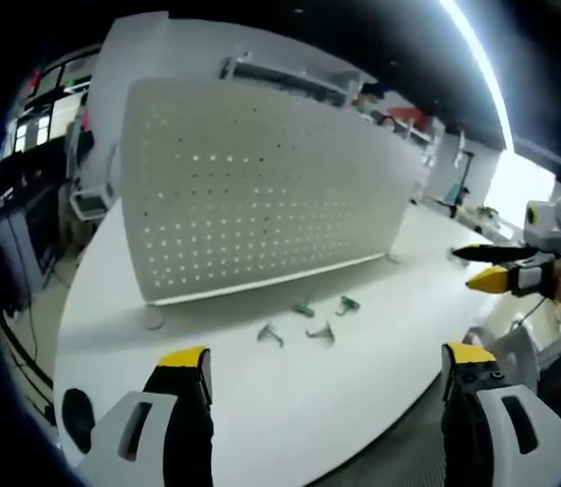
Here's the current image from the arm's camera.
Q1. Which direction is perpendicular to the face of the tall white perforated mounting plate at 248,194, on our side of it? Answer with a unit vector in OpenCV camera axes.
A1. [0.46, 0.48, -0.75]

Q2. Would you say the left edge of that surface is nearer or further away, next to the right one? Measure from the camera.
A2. Nearer

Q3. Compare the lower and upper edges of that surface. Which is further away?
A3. The lower edge

